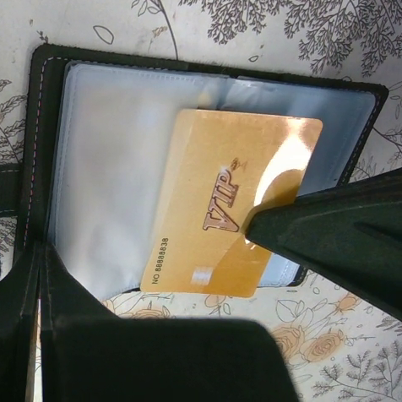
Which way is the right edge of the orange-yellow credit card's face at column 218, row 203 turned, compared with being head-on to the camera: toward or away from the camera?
away
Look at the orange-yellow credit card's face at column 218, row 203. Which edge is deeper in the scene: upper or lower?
lower
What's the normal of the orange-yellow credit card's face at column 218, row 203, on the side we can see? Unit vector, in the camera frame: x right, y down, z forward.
x=0.36, y=0.43, z=-0.83
